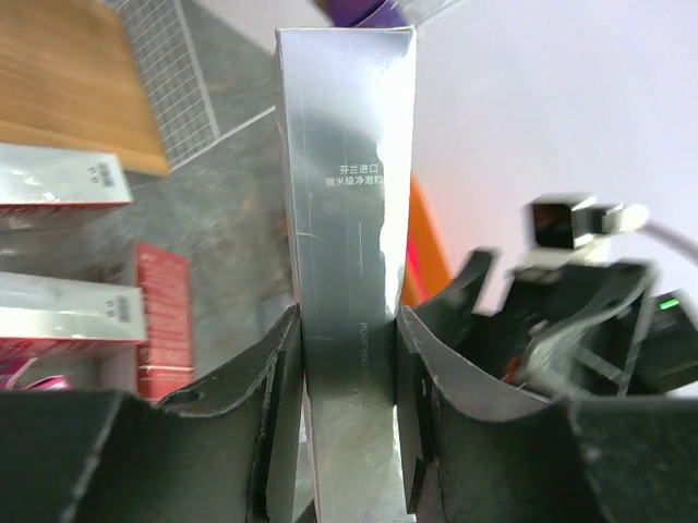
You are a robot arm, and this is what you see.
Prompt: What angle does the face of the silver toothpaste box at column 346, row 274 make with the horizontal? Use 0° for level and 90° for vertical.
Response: 74°

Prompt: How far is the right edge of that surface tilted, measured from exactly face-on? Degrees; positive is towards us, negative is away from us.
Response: -3

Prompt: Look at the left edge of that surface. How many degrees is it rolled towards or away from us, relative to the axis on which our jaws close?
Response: 5° towards us

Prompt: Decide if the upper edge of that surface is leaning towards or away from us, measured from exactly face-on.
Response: towards us

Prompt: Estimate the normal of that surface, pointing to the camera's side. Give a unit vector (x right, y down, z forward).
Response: (0.06, 0.29, -0.95)

